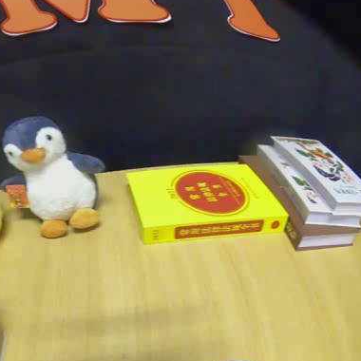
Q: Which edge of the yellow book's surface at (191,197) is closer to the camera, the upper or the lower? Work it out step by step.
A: Normal (right, down, forward): (0.02, -0.84, -0.55)
Result: the lower edge
